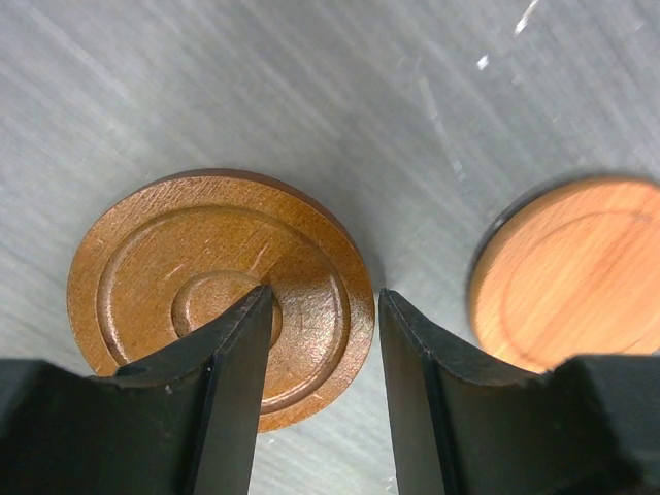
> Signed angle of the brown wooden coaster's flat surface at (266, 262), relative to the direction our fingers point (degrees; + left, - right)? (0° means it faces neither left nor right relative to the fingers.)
-4
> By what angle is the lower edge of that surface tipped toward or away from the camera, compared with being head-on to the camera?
away from the camera by 23°
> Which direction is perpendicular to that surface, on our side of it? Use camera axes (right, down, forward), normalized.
x=0.06, y=0.36, z=-0.93
